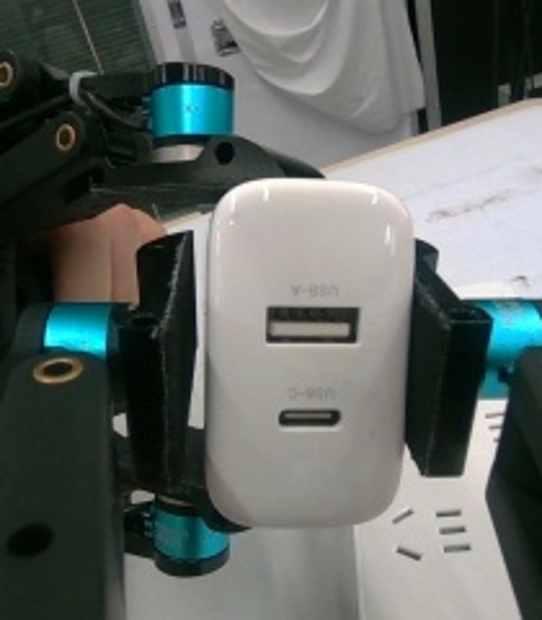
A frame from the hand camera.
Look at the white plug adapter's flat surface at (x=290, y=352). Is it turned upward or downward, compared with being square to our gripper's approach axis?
Upward
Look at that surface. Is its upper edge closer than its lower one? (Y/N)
Y
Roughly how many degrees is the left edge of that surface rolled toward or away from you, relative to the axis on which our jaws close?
6° toward me
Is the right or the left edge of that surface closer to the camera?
The left edge
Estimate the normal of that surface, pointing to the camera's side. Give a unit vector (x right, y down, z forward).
x=0.17, y=0.10, z=-0.98
